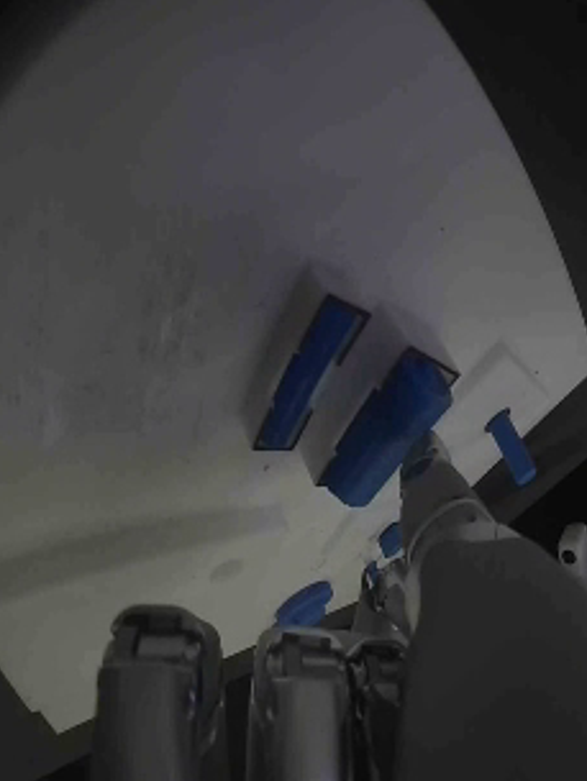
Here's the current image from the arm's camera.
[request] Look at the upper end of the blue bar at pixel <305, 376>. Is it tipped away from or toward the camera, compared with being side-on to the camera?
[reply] Toward the camera.
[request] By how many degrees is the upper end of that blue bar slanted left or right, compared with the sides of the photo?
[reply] 28° right.
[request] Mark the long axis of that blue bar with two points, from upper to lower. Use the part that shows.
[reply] <349, 299> and <266, 456>
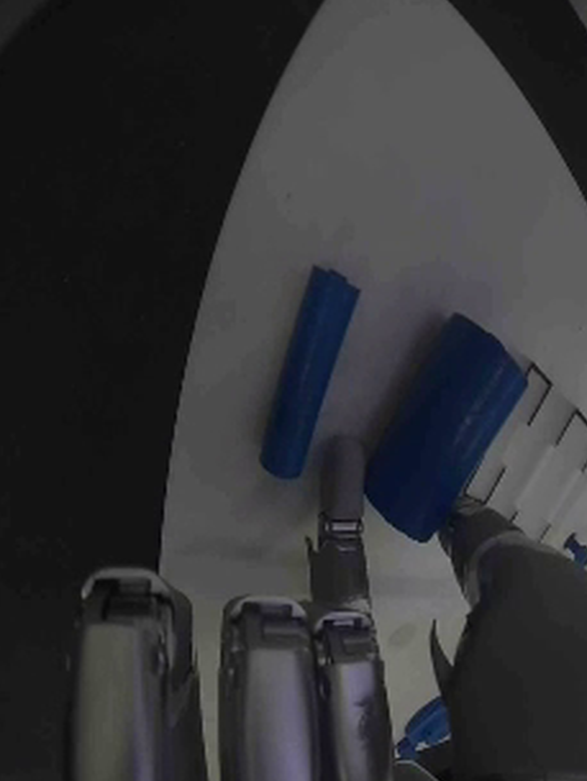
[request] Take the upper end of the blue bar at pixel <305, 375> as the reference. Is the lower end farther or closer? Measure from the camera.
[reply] Farther.
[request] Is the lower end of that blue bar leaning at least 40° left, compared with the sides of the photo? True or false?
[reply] False.
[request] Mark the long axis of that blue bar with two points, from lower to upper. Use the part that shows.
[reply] <278, 476> and <338, 273>
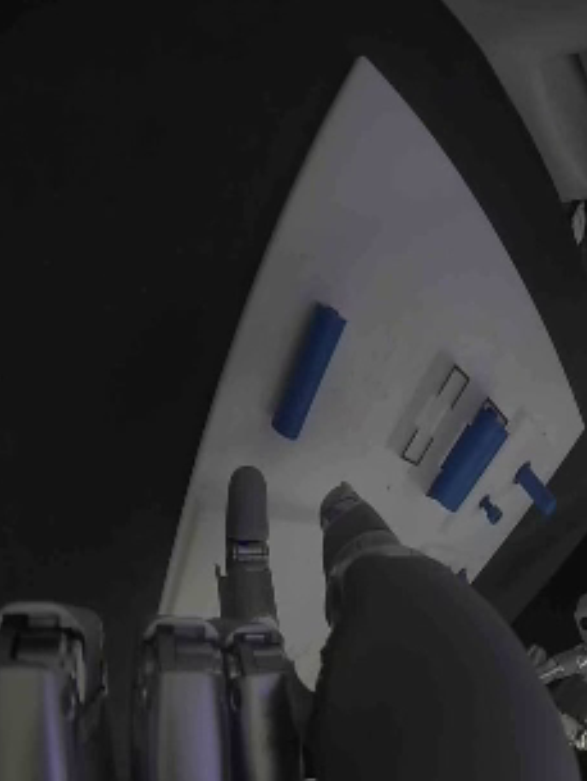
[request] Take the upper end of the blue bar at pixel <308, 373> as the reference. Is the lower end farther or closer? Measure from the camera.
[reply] Farther.
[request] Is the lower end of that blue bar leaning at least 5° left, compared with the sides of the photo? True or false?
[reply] True.
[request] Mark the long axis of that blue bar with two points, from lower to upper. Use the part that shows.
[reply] <283, 436> and <333, 310>
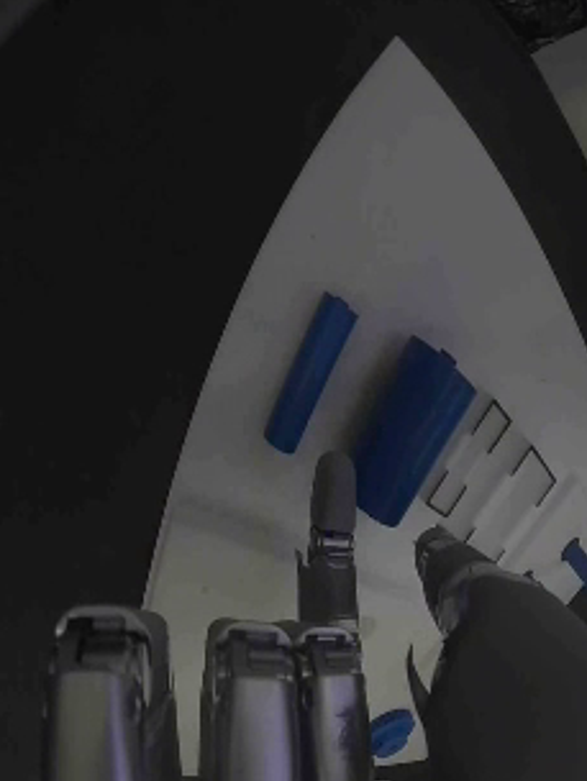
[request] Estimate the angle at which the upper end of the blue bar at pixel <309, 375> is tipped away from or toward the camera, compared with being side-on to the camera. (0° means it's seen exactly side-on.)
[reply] 7° toward the camera.
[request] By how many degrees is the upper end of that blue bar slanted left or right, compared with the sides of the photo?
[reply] 24° right.
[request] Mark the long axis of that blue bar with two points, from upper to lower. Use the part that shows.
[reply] <343, 302> and <277, 448>
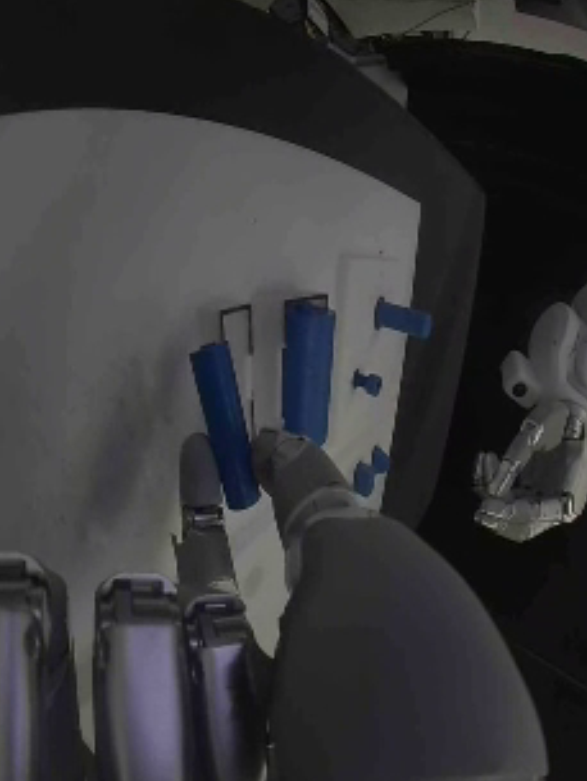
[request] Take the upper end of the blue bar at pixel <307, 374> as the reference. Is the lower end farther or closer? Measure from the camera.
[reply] Farther.
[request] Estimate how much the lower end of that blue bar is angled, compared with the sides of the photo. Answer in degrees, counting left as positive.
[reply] 3
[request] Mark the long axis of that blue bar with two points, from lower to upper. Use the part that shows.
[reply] <303, 443> and <310, 303>
